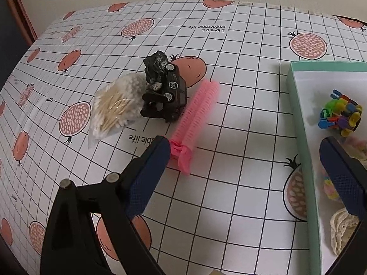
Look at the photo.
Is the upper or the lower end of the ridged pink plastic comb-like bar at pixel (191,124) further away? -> Upper.
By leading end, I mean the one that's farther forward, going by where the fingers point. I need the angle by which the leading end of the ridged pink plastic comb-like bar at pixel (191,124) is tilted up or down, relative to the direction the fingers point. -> Up by 35 deg.
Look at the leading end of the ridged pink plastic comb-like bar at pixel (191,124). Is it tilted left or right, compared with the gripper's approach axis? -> Right.
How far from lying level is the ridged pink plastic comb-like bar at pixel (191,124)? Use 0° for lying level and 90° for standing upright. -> 1 deg.
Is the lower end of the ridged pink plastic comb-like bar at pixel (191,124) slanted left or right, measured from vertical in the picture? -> Left.
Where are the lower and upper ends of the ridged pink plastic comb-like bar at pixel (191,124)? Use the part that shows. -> (173,169) and (212,80)
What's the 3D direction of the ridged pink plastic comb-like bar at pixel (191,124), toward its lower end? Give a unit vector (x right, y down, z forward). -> x=-0.39, y=0.87, z=-0.29
